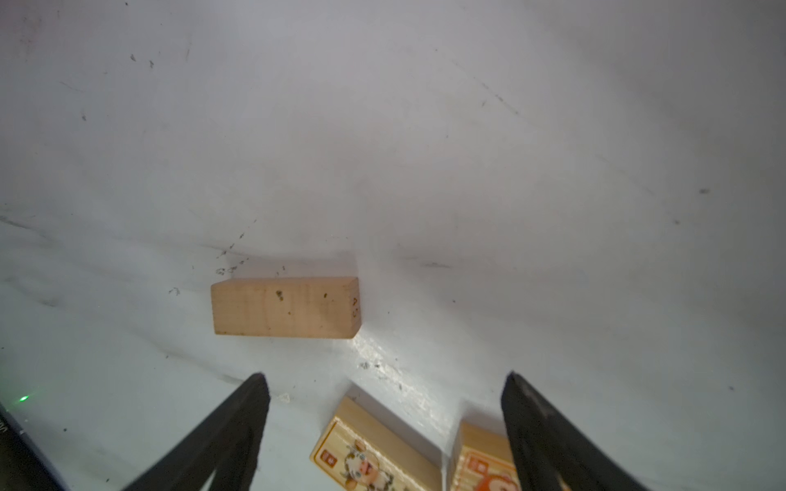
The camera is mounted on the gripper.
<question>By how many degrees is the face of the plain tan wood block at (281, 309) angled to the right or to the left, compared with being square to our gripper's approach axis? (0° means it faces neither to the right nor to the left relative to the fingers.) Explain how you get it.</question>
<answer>Normal (right, down, forward): (-0.17, 0.11, -0.98)
Fingers: (-0.04, -0.49, 0.87)
Result: To the left by 13°.</answer>
